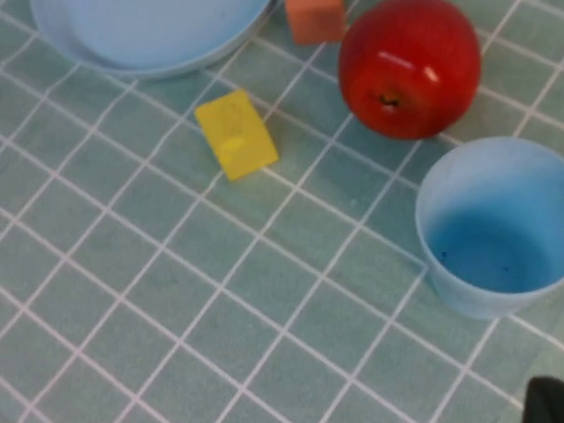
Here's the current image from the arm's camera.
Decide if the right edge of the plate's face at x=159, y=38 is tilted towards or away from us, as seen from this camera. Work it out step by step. Normal (right, down, forward): (-0.19, -0.38, -0.90)
Result: towards us
